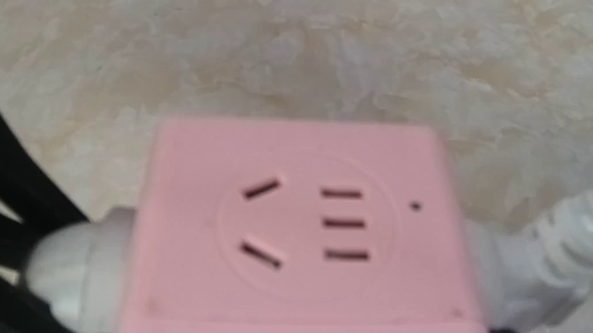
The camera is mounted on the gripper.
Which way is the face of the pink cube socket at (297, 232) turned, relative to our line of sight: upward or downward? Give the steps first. Normal (right, down, forward): (0.04, -0.64, -0.77)
Result: Up
